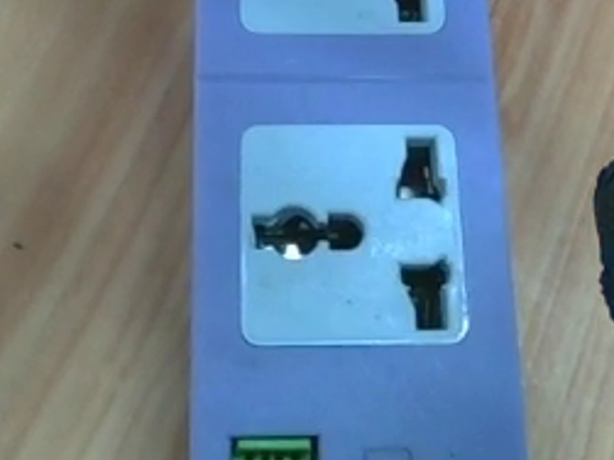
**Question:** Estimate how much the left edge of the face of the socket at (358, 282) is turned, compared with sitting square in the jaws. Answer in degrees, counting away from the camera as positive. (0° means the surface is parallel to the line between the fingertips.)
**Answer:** -3

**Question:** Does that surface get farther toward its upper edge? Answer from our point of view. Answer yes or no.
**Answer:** yes

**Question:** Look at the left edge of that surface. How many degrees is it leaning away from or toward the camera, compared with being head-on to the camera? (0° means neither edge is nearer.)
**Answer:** toward by 7°

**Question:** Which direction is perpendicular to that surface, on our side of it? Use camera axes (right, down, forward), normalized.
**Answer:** x=0.07, y=-0.20, z=-0.98

